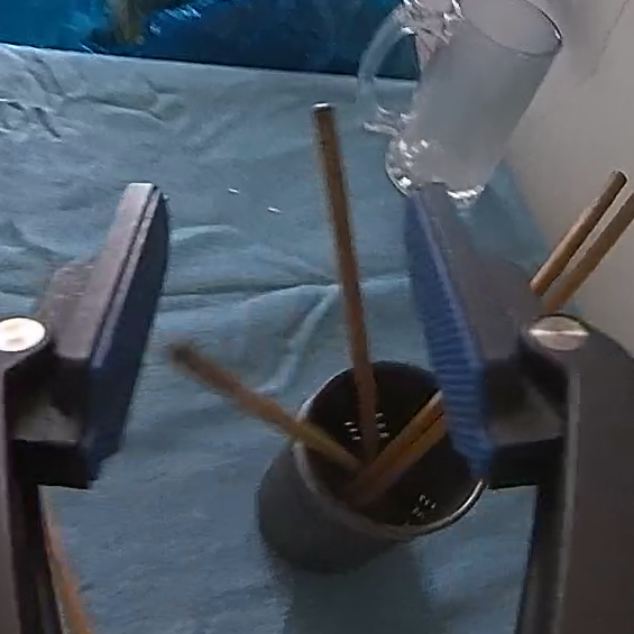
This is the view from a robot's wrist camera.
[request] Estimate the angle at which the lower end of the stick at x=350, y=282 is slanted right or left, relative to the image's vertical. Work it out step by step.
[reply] Ends: lower x=375, y=460; upper x=323, y=103
Result: right by 8°
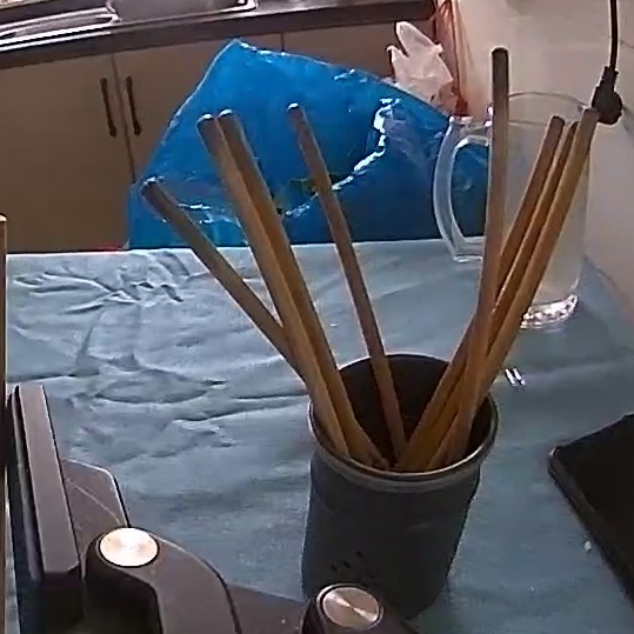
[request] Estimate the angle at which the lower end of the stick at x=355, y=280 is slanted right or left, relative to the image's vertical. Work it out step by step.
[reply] Ends: lower x=403, y=459; upper x=292, y=104
Result: right by 17°
